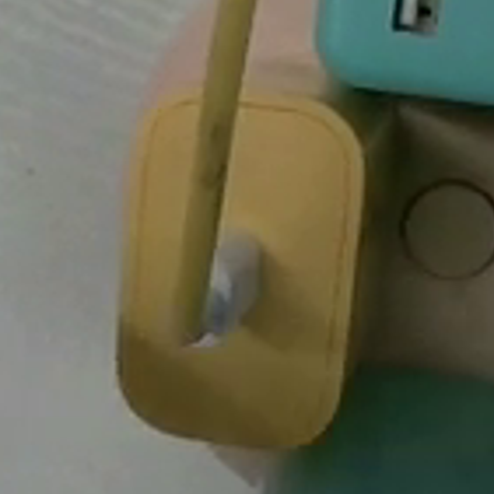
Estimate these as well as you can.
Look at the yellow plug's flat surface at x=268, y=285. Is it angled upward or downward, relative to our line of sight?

down

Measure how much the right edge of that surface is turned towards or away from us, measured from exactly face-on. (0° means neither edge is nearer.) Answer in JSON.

{"direction": "towards", "degrees": 8}

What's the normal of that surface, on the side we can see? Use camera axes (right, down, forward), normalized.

x=-0.15, y=0.19, z=-0.97

